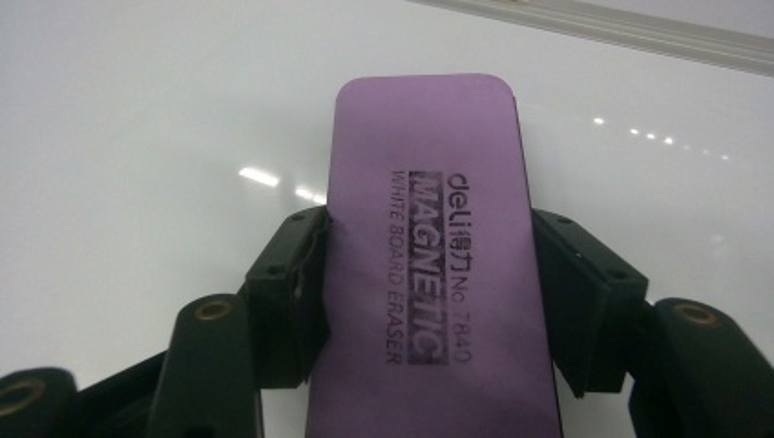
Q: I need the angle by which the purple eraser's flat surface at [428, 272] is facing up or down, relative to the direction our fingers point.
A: 38° up.
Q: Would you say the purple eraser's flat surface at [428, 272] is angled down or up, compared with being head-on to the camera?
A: Up.
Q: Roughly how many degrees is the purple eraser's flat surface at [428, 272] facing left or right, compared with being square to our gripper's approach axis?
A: 6° left.
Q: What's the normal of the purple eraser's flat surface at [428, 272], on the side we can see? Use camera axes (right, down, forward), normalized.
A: (-0.07, -0.34, -0.94)
